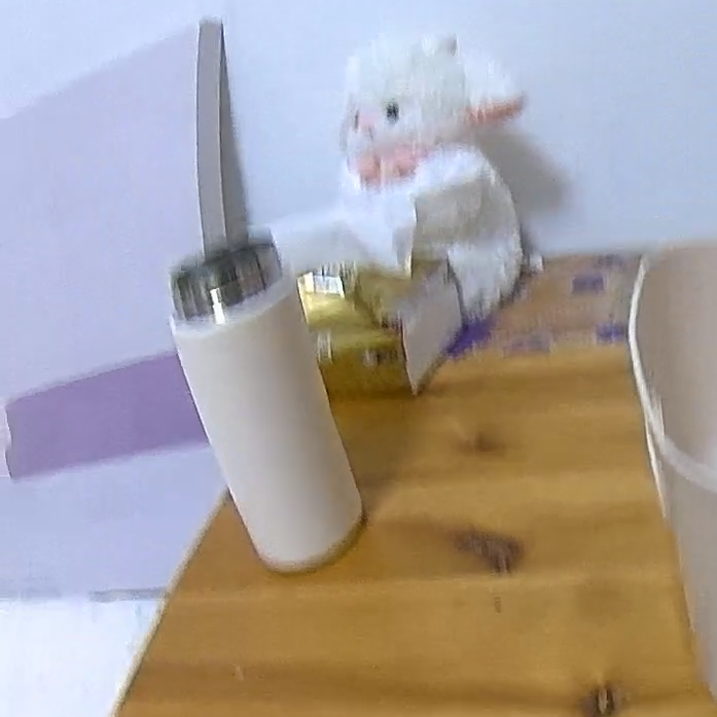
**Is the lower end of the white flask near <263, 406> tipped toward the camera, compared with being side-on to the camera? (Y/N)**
N

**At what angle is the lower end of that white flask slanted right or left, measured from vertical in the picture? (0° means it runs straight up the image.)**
Right by 19 degrees

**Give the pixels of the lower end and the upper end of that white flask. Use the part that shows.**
<324, 562> and <218, 246>

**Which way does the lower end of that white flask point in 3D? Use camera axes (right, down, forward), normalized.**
(0.27, 0.89, 0.37)

